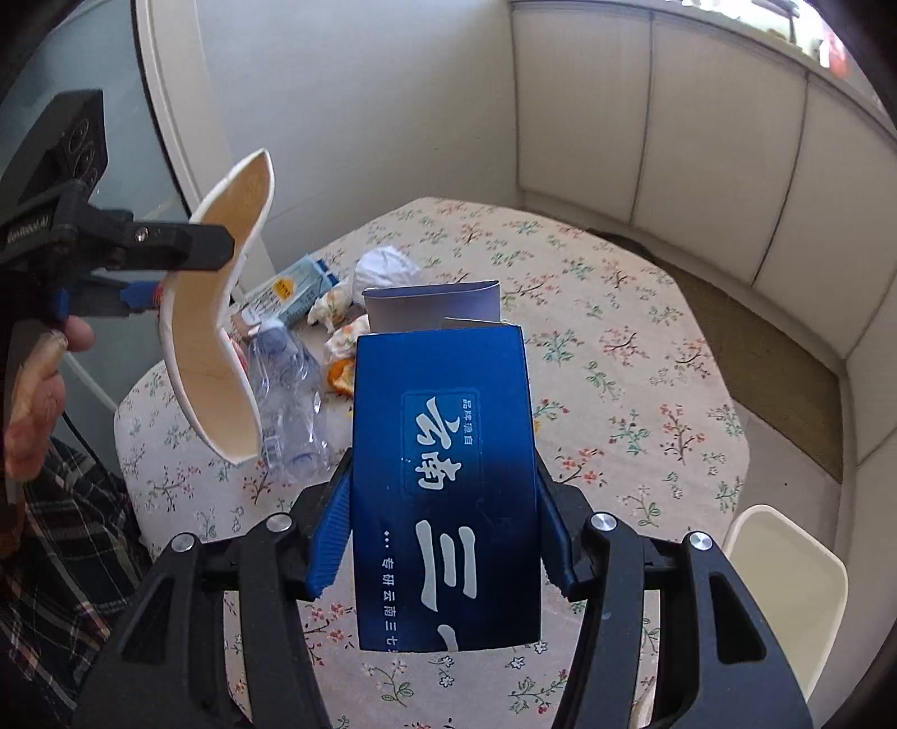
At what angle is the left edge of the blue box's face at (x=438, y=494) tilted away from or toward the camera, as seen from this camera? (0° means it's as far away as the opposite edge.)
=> 4° away
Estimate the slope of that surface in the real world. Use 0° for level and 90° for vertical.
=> 17°
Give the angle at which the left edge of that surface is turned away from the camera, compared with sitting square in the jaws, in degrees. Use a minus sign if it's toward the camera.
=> 4
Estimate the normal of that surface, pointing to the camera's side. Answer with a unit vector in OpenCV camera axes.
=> (-0.04, -0.39, -0.92)
